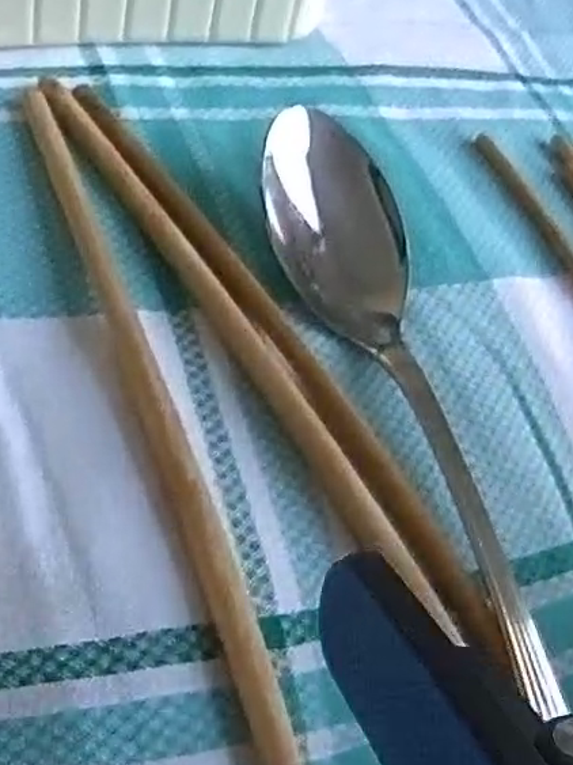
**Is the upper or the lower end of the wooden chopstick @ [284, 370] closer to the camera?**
lower

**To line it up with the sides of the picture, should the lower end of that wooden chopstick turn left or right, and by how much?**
turn it 37° left

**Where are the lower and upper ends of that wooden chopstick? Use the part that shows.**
[490, 672] and [50, 82]

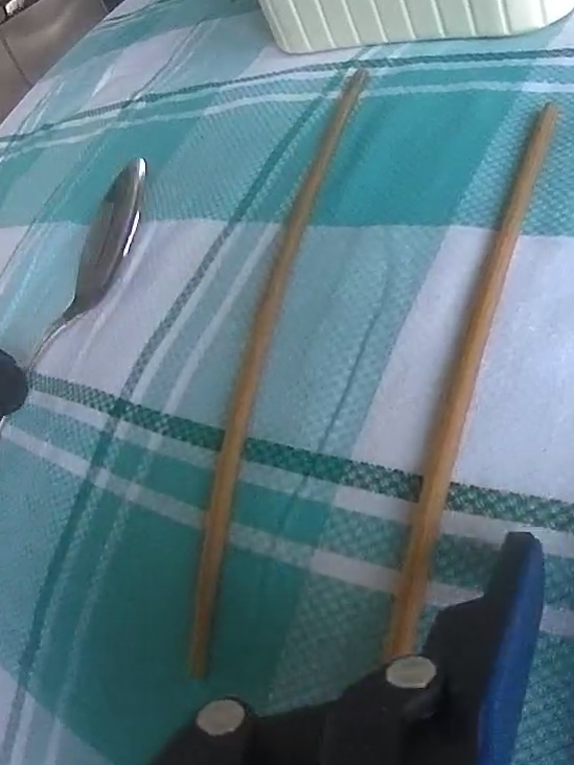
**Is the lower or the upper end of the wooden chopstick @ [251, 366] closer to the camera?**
lower

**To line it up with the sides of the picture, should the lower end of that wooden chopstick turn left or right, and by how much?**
turn it 15° right

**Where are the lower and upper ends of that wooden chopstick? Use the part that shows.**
[197, 678] and [361, 68]

